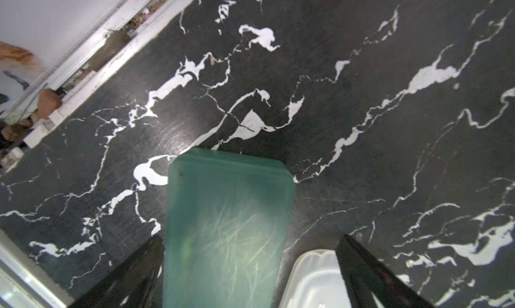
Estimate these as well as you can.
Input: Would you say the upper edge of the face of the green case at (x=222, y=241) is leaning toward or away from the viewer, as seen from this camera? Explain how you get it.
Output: Normal (right, down, forward): x=0.05, y=0.26, z=-0.96
Result: toward
